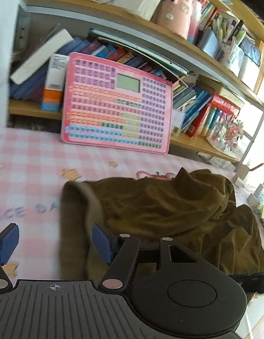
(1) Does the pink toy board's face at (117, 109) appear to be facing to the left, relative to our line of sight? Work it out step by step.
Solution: Normal (right, down, forward): [0.55, 0.20, -0.81]
Result: No.
